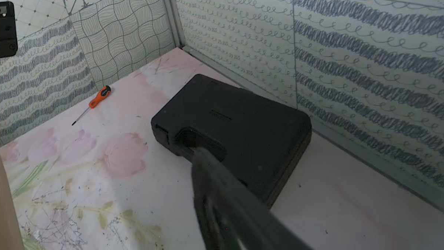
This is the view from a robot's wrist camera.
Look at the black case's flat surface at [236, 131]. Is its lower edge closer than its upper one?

yep

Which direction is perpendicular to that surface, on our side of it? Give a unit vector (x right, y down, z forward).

[-0.08, -0.67, -0.74]

